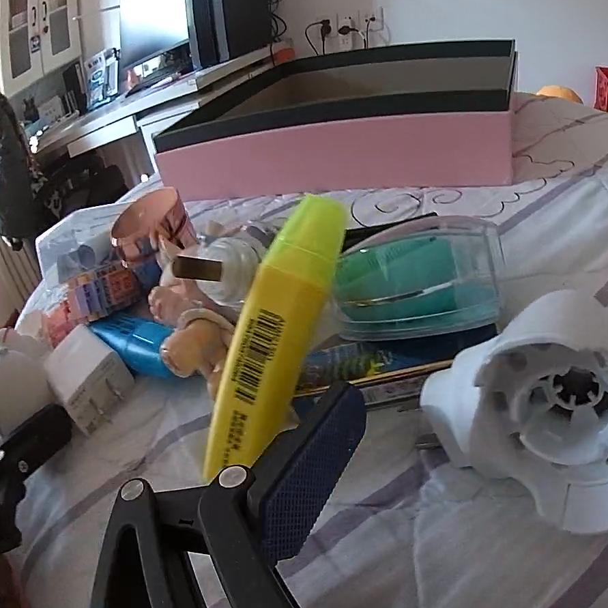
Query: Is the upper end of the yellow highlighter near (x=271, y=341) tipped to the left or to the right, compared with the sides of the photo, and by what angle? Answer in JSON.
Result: {"direction": "right", "degrees": 19}
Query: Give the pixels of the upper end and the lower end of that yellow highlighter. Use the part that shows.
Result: (x=332, y=199) and (x=230, y=490)
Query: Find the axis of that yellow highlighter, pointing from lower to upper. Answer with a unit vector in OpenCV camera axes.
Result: x=0.39, y=-0.91, z=0.11
